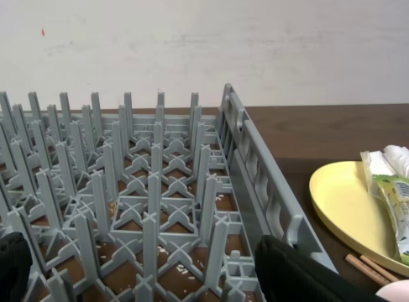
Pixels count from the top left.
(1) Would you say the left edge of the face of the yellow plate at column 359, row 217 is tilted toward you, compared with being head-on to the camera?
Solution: Yes.
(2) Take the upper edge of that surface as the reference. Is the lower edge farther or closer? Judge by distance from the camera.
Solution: Closer.
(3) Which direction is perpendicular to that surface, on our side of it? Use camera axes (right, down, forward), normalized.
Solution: x=0.12, y=-0.85, z=-0.52
